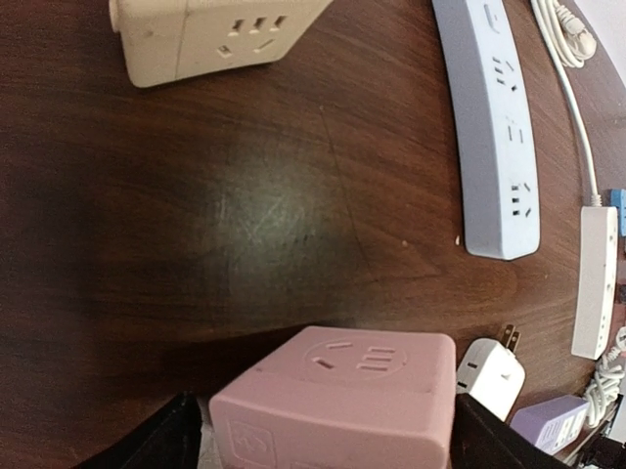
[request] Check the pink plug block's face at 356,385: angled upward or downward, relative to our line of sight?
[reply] Upward.
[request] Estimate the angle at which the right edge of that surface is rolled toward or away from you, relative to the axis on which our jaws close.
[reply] 2° toward me.
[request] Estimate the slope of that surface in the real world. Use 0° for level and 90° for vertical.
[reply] 86°.
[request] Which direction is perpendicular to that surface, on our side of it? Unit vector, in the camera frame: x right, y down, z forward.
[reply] [-0.03, -0.99, -0.12]
